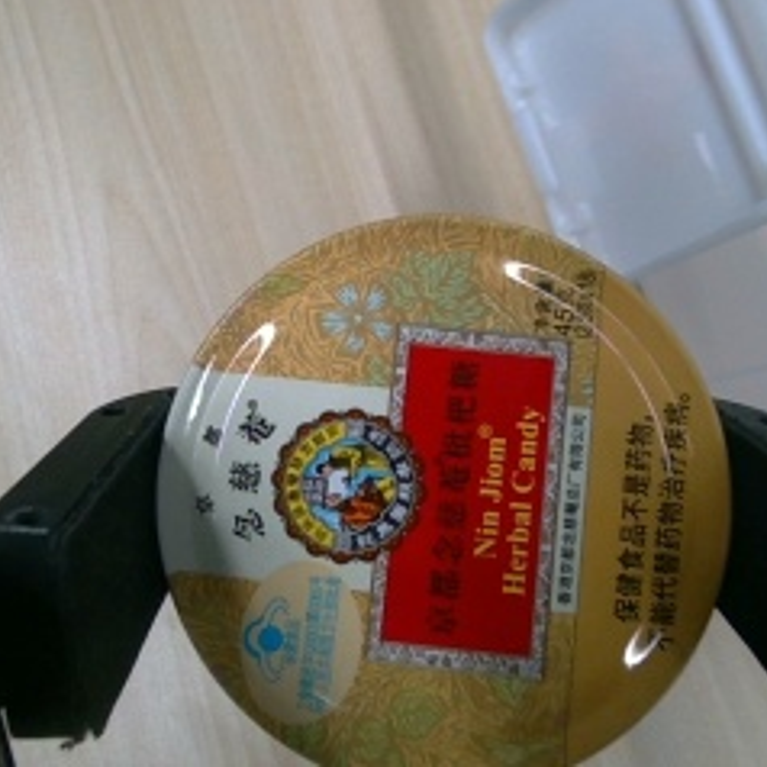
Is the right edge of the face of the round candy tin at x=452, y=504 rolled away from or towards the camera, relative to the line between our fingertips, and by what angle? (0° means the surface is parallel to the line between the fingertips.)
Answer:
4° towards.
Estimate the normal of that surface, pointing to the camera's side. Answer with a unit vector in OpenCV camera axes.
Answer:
x=-0.02, y=-0.02, z=-1.00
